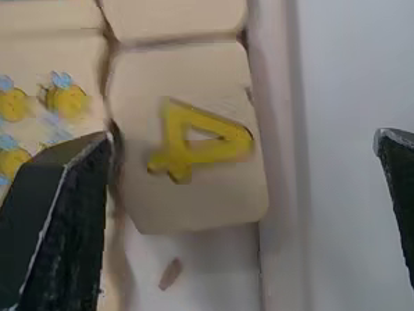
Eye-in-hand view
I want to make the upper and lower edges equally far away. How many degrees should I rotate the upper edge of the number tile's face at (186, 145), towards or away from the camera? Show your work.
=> Normal (right, down, forward): x=0.02, y=0.07, z=-1.00
Result: Turn it 3 degrees away from the camera
